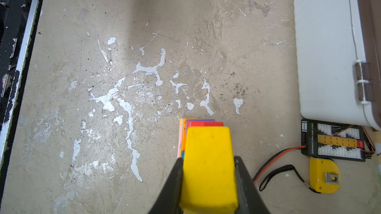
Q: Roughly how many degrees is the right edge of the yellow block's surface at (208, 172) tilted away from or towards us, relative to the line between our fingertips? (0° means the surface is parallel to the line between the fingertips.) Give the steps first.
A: Normal (right, down, forward): (-0.05, -0.60, -0.80)
Line between the fingertips: (1.00, 0.00, -0.09)
Result: away by 1°
